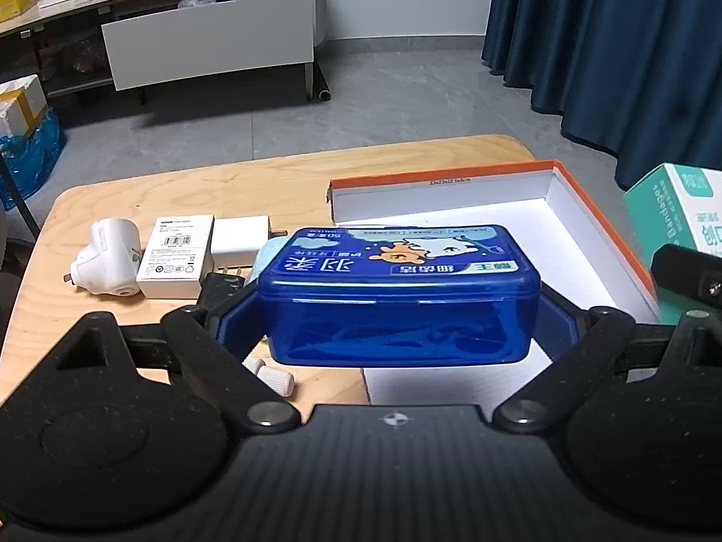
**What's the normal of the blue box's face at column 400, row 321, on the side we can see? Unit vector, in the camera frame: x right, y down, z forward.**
x=-0.10, y=0.37, z=-0.92

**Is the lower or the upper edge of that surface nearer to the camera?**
The upper edge

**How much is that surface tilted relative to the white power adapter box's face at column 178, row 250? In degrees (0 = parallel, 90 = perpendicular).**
62°

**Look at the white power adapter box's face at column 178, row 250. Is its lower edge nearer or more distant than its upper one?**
Nearer

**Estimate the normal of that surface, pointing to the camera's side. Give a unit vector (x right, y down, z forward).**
x=-0.01, y=-0.65, z=-0.76

